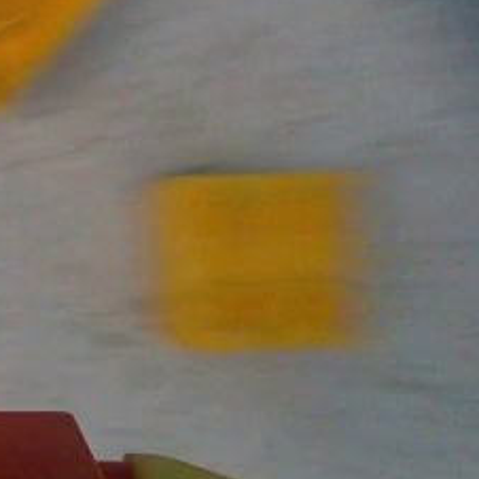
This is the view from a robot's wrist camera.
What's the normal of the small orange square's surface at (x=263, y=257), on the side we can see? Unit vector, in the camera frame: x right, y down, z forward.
x=0.34, y=0.04, z=-0.94
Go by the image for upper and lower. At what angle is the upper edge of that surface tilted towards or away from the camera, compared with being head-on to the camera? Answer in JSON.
{"direction": "towards", "degrees": 3}
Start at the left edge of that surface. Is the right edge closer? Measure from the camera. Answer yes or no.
No
